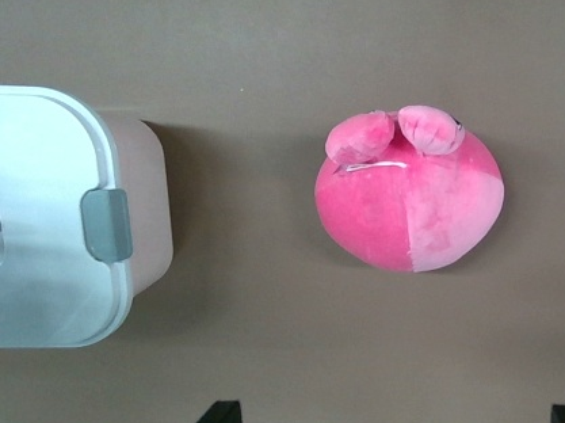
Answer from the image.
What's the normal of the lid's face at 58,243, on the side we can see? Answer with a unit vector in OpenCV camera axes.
(-0.26, 0.16, -0.95)

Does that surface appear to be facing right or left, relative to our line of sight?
Left.

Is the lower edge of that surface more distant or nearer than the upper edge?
More distant.

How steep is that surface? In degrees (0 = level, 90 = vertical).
2 degrees.

